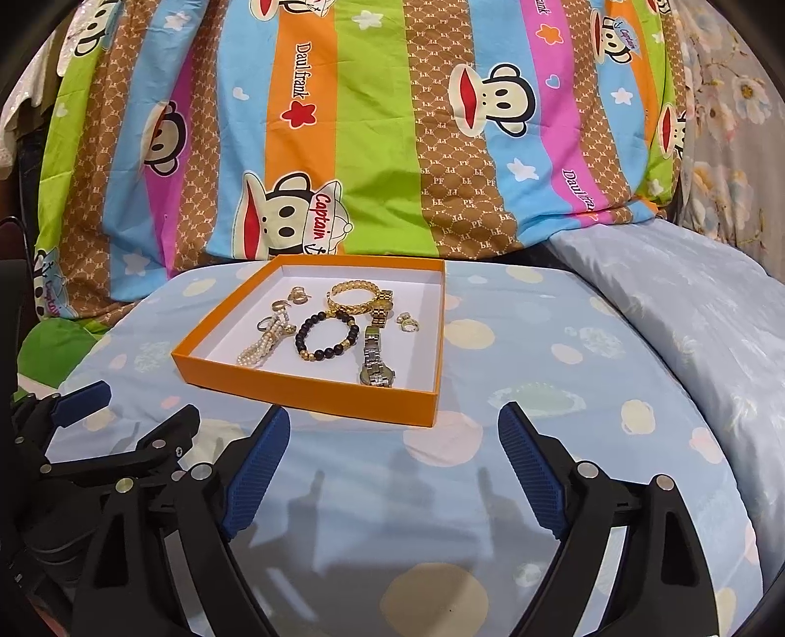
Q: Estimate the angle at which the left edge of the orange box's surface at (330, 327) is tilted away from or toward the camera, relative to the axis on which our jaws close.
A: 1° away from the camera
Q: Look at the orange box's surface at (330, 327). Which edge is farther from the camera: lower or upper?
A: the upper edge
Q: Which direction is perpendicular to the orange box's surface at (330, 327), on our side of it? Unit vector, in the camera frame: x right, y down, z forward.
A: [-0.02, -0.84, -0.55]
